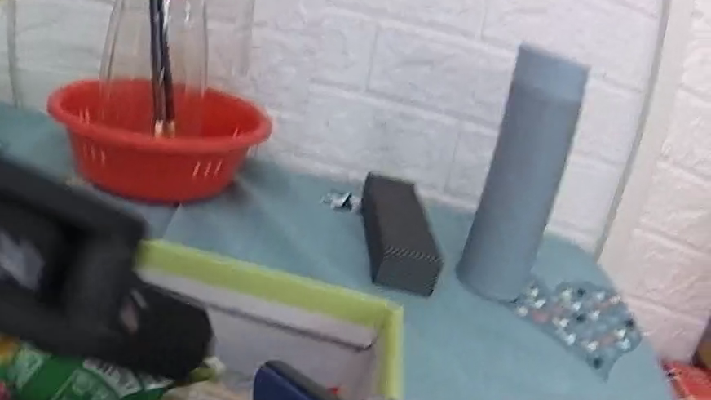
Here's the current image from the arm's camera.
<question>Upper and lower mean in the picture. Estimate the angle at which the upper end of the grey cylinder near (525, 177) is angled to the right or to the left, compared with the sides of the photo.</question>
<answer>to the right by 16°</answer>
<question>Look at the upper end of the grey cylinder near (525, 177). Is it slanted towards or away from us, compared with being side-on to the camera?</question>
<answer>towards us</answer>
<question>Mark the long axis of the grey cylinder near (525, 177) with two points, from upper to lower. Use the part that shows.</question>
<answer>(554, 54) and (484, 297)</answer>
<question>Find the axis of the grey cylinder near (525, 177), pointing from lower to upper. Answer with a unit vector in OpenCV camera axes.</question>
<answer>(0.23, -0.91, -0.36)</answer>
